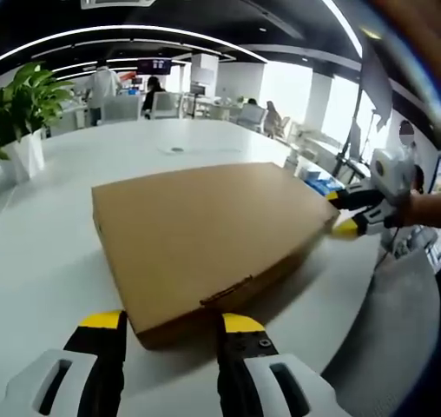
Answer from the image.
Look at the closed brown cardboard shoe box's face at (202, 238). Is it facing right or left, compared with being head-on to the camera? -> right
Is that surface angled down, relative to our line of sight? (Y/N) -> N
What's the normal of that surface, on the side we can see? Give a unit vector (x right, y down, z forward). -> [0.23, -0.78, -0.58]
